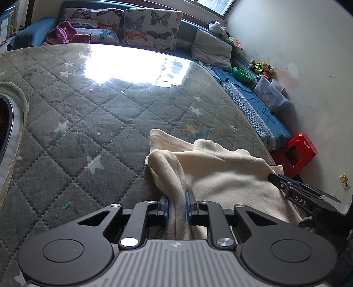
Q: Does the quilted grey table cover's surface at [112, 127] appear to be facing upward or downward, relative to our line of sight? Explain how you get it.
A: Normal (right, down, forward): (0.40, -0.61, -0.68)
Result: Up.
